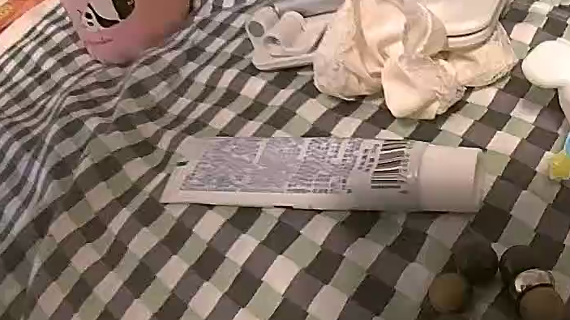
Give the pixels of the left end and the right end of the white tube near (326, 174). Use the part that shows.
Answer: (163, 171) and (491, 184)
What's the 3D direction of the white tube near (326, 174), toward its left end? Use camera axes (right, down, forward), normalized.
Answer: [-0.80, -0.02, 0.59]
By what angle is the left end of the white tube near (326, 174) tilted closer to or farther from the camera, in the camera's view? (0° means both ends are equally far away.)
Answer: 36 degrees farther from the camera.
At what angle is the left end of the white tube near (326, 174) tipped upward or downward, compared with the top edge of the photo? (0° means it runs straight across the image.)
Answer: 2 degrees upward.
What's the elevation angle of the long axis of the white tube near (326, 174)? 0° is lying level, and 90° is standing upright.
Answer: 8 degrees.
